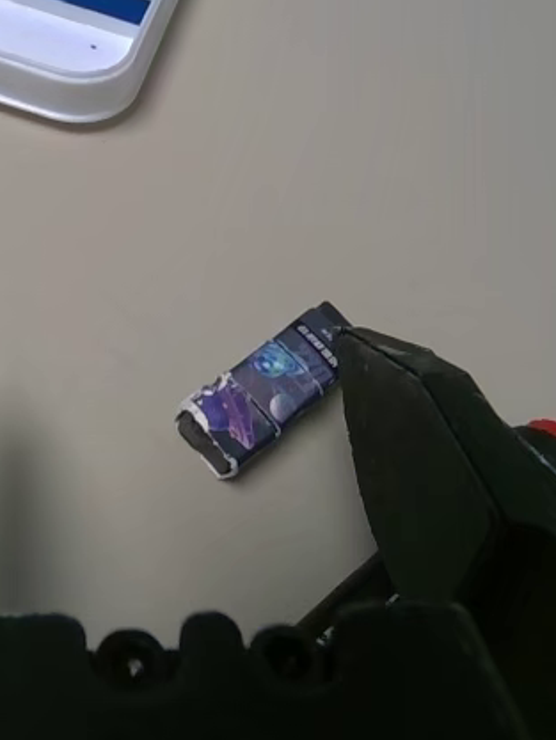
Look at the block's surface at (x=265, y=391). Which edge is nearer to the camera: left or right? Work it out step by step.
Normal (right, down, forward): [0.32, -0.30, -0.90]
Result: The left edge.
